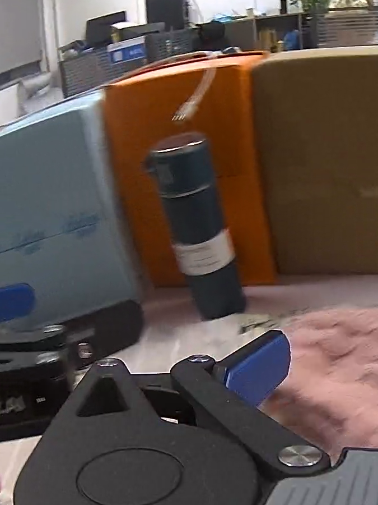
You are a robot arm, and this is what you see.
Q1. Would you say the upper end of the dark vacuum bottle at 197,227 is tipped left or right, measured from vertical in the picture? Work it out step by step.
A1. Ends: upper 177,135; lower 225,318
Result: Left

